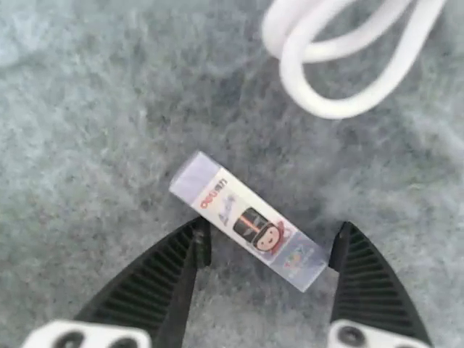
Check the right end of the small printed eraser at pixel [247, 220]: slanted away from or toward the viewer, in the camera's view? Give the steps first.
Ends: right [317, 278]; left [181, 166]
Axis, left to right (right, down, forward): x=0.76, y=0.64, z=0.15
Result: away

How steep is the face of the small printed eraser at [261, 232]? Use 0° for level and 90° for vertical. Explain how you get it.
Normal (right, down, forward): x=0.05, y=0.18, z=-0.98
Up: x=0.01, y=0.16, z=-0.99
Result: 3°

